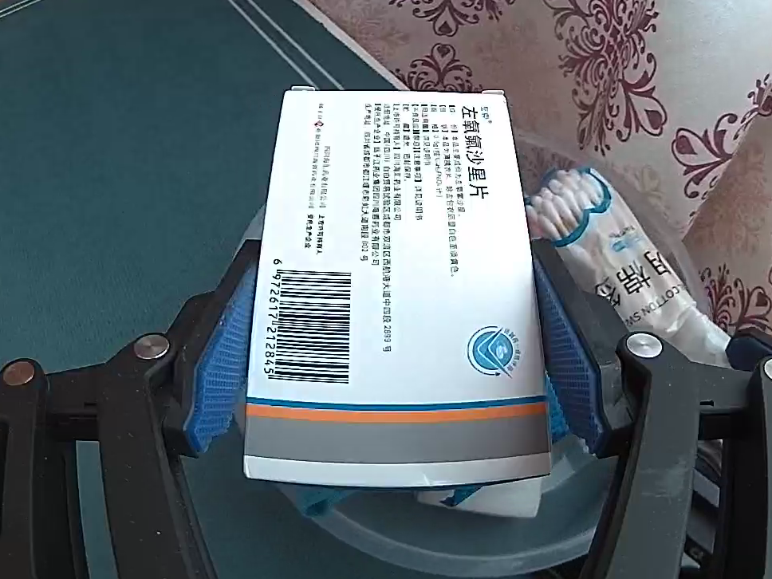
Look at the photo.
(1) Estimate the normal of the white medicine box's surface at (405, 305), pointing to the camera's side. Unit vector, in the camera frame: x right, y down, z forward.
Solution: (0.03, -0.27, -0.96)
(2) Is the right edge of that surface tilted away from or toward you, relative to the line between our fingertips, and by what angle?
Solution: away by 3°
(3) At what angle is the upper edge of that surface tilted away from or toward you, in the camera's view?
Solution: away by 14°
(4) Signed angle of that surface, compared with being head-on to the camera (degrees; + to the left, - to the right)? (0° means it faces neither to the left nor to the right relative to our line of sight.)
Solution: -4
